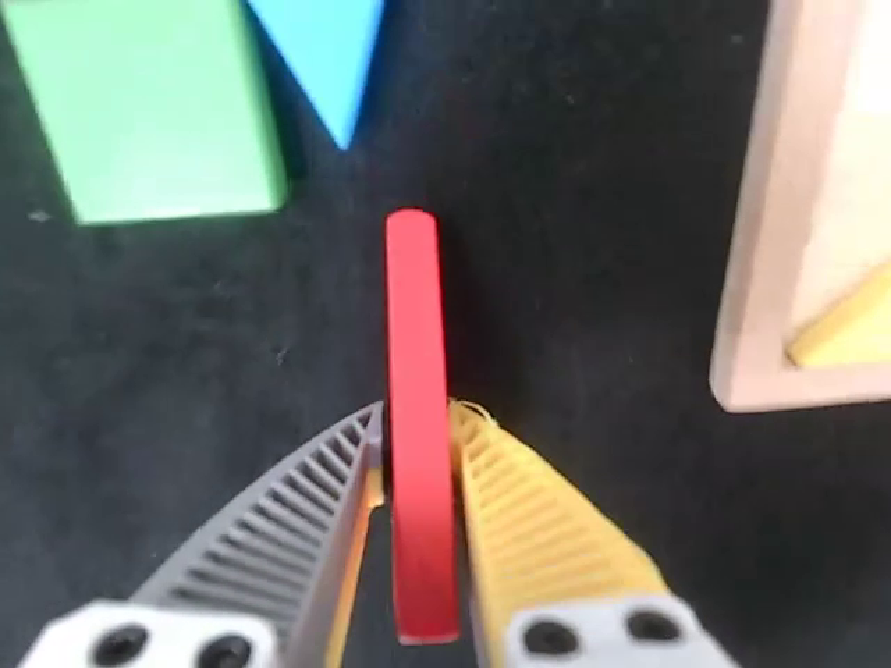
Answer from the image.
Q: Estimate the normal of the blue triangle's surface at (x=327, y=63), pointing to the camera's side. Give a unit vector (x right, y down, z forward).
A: (0.03, 0.57, -0.82)
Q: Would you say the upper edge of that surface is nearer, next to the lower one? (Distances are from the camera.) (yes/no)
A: yes
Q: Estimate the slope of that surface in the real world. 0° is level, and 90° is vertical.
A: 5°
